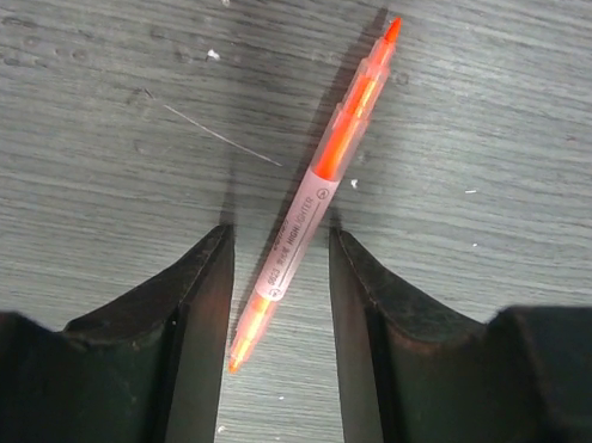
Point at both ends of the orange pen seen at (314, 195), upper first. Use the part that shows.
(398, 18) and (230, 371)
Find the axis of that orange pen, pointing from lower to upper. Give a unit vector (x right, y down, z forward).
[0.37, -0.78, -0.50]
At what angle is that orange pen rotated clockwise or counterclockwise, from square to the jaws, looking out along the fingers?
22 deg CW
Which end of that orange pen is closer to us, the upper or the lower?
upper
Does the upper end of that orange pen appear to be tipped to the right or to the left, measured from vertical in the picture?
right
